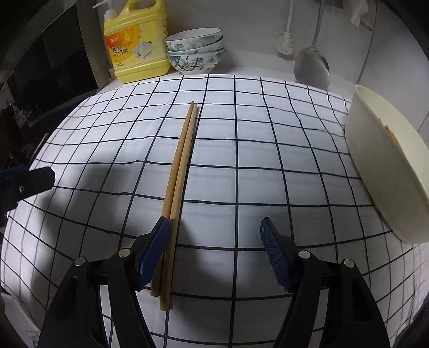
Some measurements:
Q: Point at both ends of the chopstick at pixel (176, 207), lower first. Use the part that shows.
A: (165, 311) and (196, 104)
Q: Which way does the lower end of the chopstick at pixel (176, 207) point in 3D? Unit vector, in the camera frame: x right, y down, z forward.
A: (-0.04, 0.82, -0.57)
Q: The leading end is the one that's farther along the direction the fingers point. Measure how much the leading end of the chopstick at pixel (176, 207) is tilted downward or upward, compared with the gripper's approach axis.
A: Upward by 43°
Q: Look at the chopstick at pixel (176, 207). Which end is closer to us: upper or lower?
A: The lower end
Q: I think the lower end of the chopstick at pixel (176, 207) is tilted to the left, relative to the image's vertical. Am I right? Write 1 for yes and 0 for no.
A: 1
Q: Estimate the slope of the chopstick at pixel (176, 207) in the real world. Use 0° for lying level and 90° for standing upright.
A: 0°
